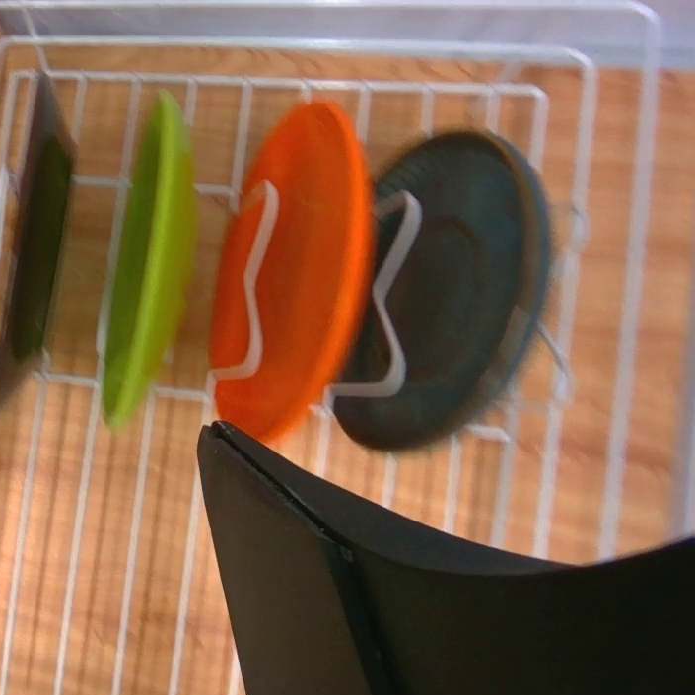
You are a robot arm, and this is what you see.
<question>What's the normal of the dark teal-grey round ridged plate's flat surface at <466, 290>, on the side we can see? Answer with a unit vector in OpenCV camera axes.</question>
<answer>(-0.84, -0.17, -0.52)</answer>
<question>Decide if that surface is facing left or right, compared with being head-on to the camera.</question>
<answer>left</answer>
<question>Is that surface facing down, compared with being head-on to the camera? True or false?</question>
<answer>false</answer>
